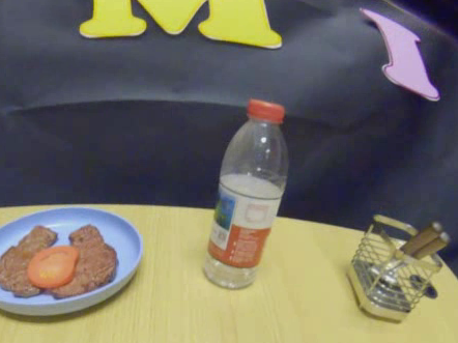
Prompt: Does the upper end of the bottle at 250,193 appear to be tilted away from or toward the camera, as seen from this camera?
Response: Toward the camera.

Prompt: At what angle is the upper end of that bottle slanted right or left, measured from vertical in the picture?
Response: 12 degrees right.

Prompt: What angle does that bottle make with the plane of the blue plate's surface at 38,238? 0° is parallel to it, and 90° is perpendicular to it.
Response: 80 degrees.

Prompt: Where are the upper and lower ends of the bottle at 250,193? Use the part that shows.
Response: 265,101 and 225,287

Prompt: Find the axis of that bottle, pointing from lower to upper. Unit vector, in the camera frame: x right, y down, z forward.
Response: [0.17, -0.97, -0.19]

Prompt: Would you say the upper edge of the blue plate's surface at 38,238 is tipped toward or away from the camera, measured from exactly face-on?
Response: Away from the camera.

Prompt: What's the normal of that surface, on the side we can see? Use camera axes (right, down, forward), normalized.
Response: [0.17, -0.92, -0.35]

